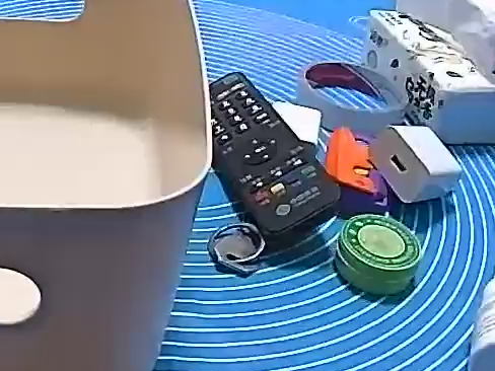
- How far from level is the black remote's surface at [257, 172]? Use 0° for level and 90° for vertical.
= 28 degrees.
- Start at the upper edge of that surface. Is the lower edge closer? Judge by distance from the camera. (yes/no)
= Yes.
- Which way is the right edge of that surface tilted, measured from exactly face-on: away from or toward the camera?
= Toward.
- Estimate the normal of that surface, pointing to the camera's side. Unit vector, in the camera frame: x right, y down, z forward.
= x=-0.31, y=-0.70, z=-0.64
